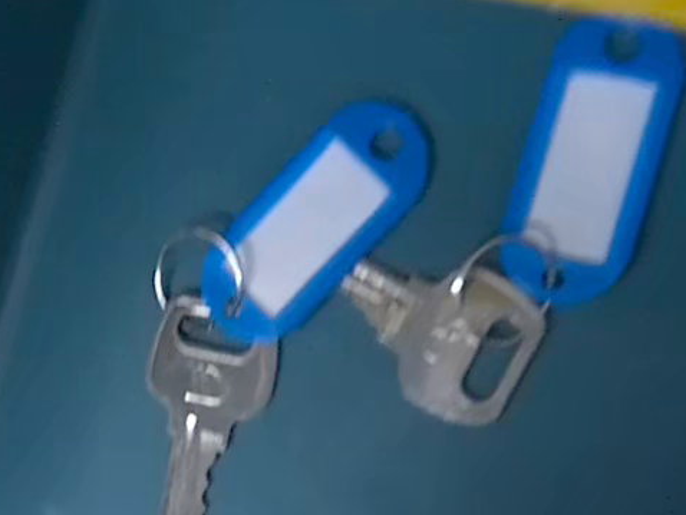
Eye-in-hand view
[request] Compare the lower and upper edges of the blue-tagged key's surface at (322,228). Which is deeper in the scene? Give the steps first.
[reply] Normal (right, down, forward): x=-0.10, y=-0.13, z=-0.99
Result: the upper edge
